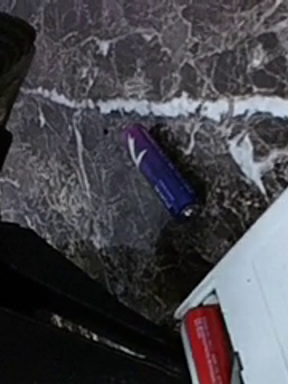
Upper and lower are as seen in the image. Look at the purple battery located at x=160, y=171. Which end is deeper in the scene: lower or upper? upper
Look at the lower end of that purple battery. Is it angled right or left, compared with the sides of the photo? right
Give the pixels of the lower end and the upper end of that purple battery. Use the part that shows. x=192, y=215 and x=127, y=127
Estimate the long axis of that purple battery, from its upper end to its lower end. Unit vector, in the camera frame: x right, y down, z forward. x=0.44, y=0.64, z=-0.62
